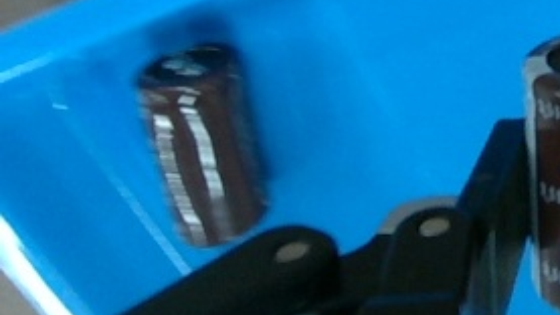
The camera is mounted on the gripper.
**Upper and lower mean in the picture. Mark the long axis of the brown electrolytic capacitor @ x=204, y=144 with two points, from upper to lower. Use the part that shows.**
x=184, y=49 and x=225, y=241

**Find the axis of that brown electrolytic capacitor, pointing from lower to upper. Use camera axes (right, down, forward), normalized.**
(-0.21, -0.88, -0.43)

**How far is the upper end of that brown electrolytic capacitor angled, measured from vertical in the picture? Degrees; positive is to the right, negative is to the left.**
-12

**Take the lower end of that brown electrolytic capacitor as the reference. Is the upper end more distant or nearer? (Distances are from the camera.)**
Nearer

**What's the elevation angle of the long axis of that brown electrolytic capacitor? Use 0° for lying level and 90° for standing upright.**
5 degrees

